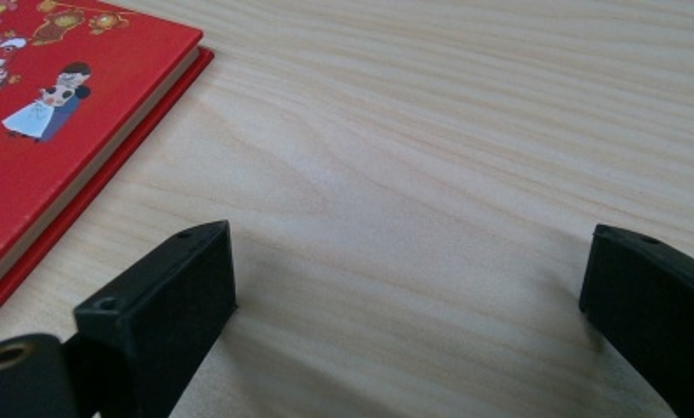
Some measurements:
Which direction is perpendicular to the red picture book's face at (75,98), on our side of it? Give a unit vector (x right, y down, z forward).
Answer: (-0.04, -0.46, -0.89)
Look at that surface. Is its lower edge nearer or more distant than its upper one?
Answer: nearer
